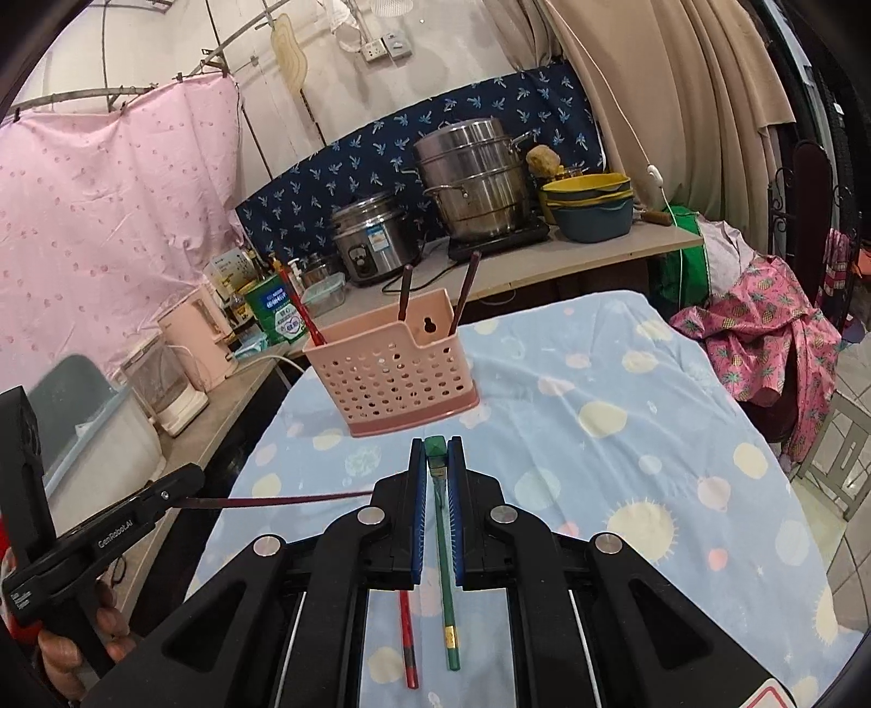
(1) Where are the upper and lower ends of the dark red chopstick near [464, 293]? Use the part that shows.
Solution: [477, 251] and [450, 336]
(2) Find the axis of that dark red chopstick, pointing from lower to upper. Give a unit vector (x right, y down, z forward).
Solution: [0.18, -0.63, -0.76]
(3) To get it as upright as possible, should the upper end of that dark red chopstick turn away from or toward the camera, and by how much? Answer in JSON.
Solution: {"turn": "away", "degrees": 23}
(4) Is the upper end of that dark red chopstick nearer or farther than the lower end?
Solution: nearer
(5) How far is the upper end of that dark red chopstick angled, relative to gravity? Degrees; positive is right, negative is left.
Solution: 29
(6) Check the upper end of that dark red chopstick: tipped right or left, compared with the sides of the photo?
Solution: right
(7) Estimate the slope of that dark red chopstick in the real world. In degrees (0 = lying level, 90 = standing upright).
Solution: 55°
